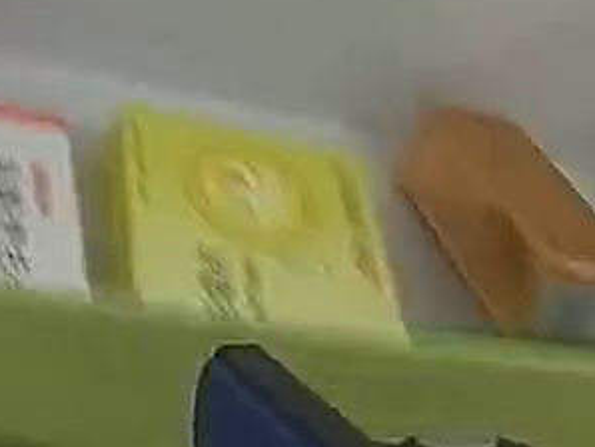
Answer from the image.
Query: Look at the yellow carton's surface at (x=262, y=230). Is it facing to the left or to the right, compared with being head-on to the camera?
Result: Right
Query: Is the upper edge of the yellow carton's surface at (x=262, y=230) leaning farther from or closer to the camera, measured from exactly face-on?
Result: Farther
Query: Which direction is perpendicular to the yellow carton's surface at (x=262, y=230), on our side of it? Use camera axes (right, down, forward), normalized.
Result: x=0.41, y=-0.67, z=-0.62
